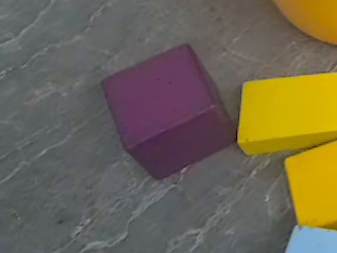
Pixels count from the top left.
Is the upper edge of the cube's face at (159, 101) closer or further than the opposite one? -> further
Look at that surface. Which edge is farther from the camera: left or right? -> the left edge
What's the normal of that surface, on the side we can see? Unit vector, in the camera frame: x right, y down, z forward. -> [-0.35, -0.38, -0.85]
